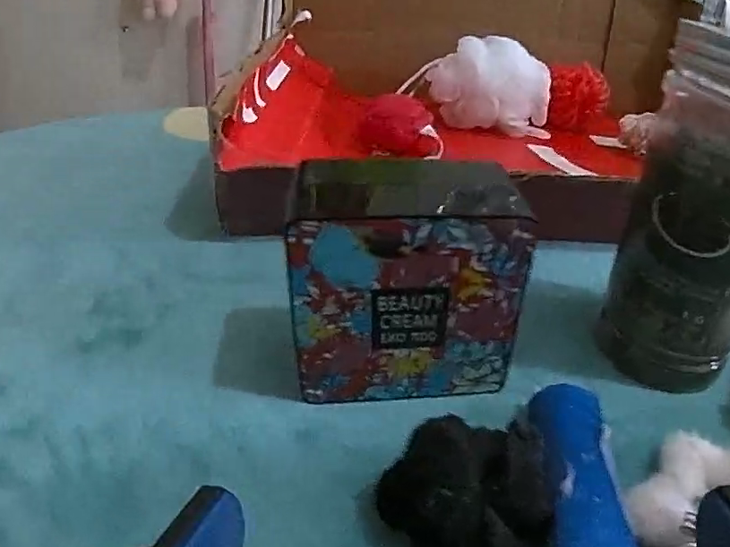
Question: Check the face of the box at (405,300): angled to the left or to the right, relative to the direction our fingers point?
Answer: to the right

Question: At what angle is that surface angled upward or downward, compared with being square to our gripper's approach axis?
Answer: downward by 25 degrees

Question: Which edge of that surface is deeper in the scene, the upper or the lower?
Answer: the lower edge

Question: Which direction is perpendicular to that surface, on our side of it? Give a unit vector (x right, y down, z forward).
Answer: (0.06, 0.55, -0.84)

